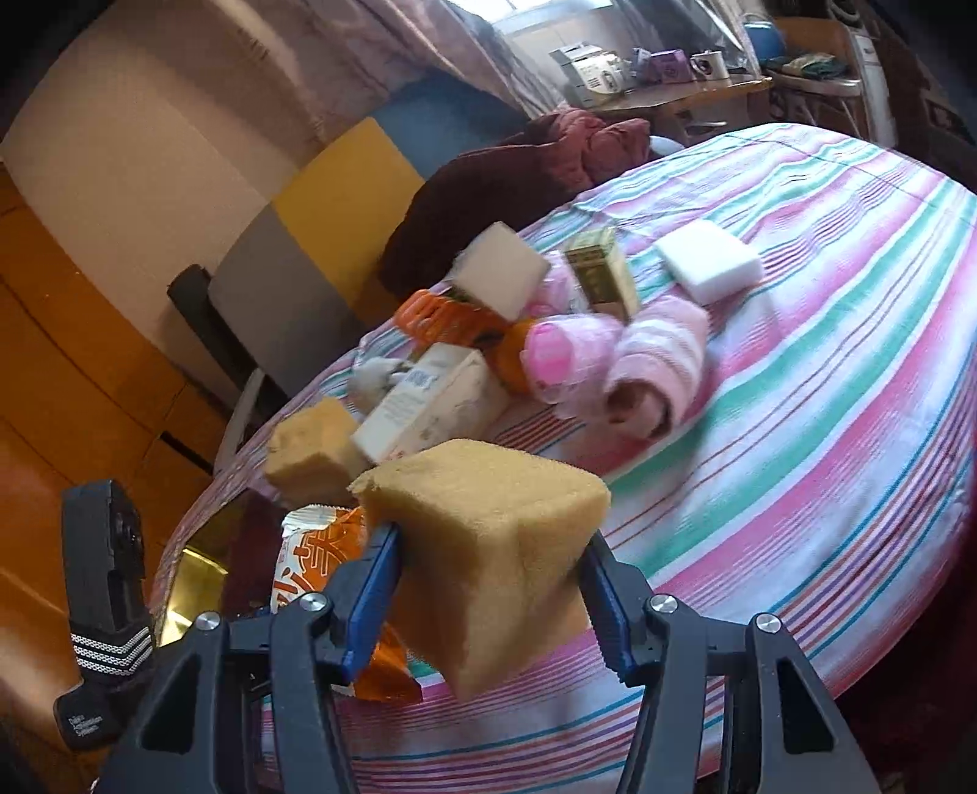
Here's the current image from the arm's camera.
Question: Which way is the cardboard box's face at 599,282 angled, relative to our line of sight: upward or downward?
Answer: down

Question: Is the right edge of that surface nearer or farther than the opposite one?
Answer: nearer

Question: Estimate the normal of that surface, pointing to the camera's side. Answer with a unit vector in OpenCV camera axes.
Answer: [-0.44, 0.73, -0.52]

